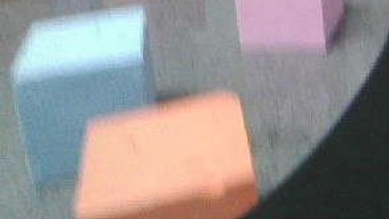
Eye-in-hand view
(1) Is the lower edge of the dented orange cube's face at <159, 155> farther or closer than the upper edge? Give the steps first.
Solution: Normal (right, down, forward): (-0.15, -0.84, -0.52)
Result: Closer.
